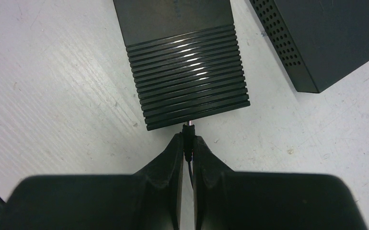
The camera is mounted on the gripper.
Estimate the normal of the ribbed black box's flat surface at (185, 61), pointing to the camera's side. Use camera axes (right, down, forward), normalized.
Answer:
(0.06, 0.15, -0.99)
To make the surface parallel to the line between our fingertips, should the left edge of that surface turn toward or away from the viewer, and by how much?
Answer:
turn it away from the viewer by 5 deg
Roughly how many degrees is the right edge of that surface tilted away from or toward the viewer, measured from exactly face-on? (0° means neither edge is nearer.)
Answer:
away by 3 deg
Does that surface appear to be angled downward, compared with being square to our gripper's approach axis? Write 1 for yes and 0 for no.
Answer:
0
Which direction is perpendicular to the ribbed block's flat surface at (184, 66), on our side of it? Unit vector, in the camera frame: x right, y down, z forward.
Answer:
(0.06, 0.15, -0.99)
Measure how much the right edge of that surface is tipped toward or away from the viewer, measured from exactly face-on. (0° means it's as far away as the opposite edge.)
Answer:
away by 3 deg
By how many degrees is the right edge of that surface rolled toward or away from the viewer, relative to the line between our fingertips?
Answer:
away by 5 deg
